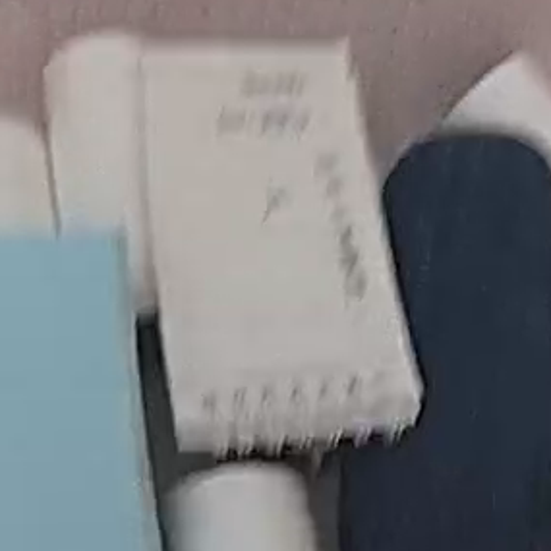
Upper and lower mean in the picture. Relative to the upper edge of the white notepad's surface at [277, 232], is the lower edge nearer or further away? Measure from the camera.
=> Nearer.
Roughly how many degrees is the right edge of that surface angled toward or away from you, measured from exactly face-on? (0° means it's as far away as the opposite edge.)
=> 6 degrees away from me.
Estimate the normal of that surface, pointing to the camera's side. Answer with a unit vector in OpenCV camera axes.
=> x=0.09, y=-0.54, z=-0.84
